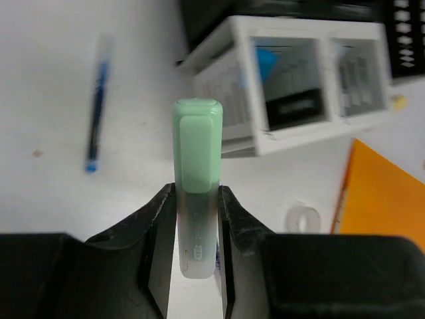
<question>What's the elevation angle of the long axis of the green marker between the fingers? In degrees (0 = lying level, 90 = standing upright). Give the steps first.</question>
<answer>Ends: lower x=197, y=278; upper x=196, y=98
Axis, upper to lower (right, down, forward): x=-0.03, y=0.89, z=0.46
Up: x=0.48, y=-0.07, z=-0.87
Result: 29 degrees</answer>
